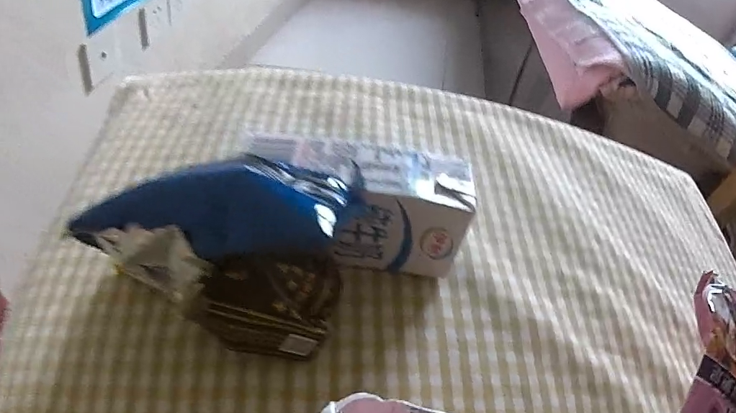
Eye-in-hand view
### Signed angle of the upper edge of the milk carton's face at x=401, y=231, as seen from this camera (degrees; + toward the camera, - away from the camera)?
44

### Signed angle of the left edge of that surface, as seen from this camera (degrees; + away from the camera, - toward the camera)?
1

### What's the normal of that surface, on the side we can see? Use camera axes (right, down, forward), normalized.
x=-0.06, y=0.65, z=-0.75

